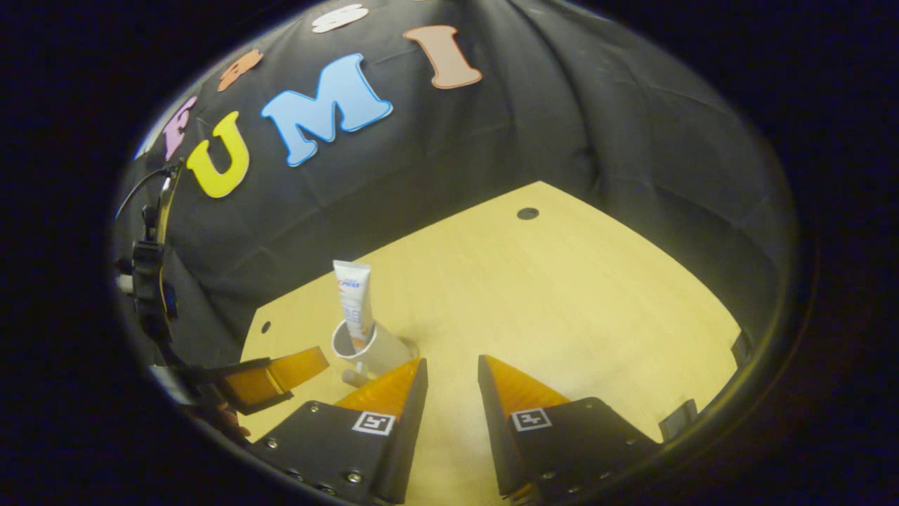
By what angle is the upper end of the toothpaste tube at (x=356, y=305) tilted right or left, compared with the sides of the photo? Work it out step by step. Ends: upper (x=351, y=259); lower (x=365, y=350)
Result: 9 degrees left
